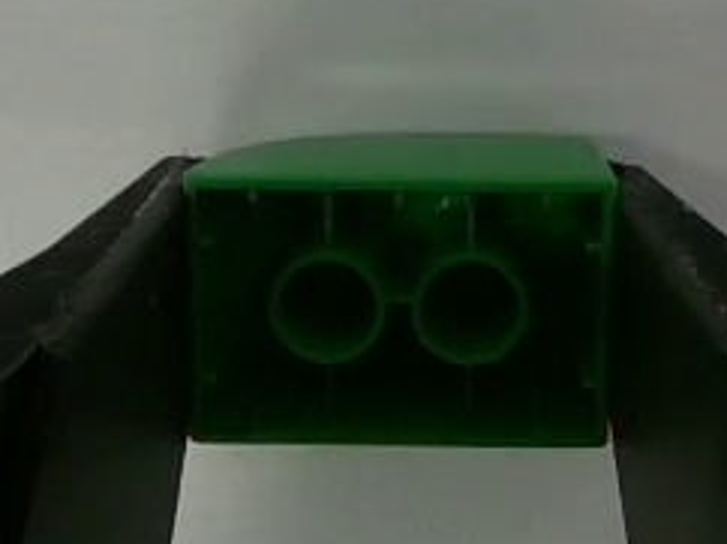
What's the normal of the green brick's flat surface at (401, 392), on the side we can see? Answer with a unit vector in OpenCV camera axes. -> (-0.03, 0.29, -0.96)
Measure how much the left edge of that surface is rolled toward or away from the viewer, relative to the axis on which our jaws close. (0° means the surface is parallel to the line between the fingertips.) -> 1° toward.
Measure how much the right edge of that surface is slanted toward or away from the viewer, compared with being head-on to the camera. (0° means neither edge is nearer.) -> 0°.
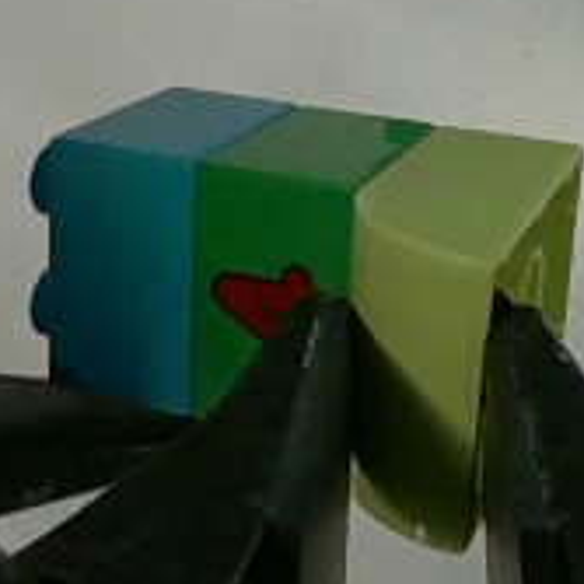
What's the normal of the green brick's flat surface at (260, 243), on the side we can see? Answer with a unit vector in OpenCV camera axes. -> (-0.44, 0.28, -0.85)
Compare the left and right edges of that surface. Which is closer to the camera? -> Right.
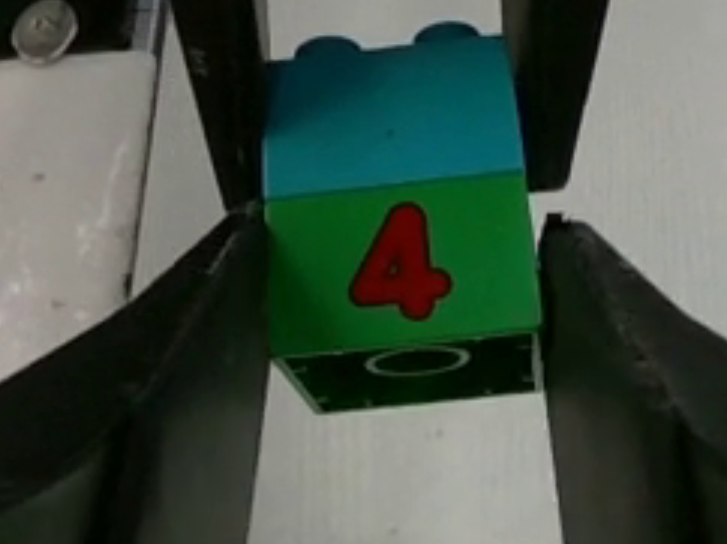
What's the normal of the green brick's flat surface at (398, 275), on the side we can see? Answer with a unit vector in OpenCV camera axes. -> (-0.15, -0.29, -0.95)
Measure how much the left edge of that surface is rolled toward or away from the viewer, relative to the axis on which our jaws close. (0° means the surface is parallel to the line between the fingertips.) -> 6° away.
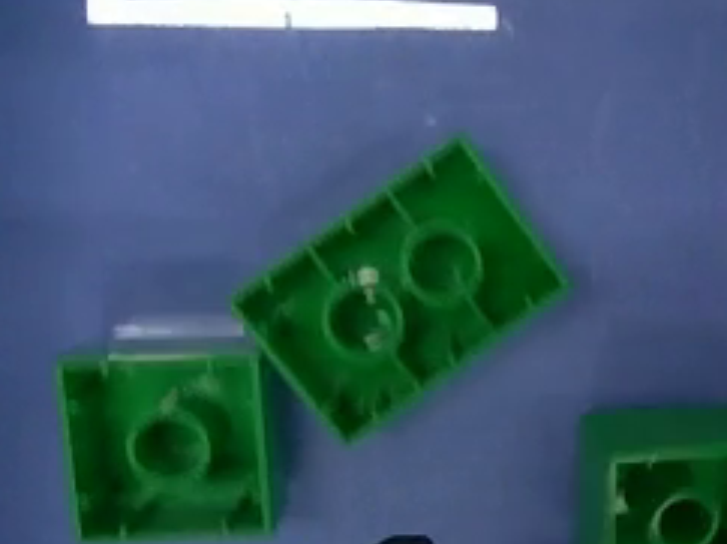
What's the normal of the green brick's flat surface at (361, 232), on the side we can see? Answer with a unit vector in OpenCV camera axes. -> (-0.03, 0.10, -0.99)
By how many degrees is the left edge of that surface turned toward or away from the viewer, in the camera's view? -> 2° away.
